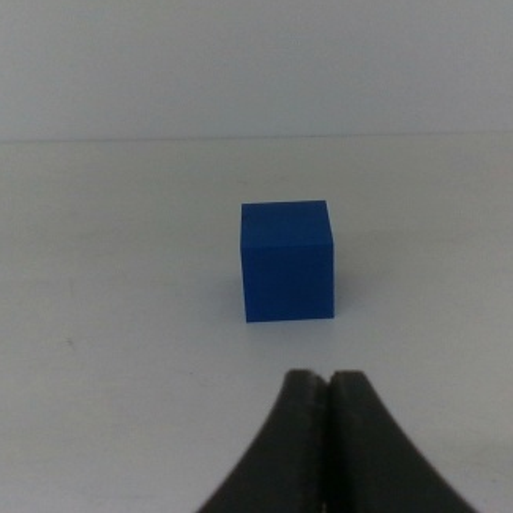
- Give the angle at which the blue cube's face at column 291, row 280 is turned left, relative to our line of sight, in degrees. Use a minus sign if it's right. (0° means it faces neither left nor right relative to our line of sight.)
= -4
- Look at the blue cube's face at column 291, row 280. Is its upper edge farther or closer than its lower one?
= closer
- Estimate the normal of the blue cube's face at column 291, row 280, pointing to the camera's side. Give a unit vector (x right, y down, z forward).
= [0.01, 0.57, -0.82]
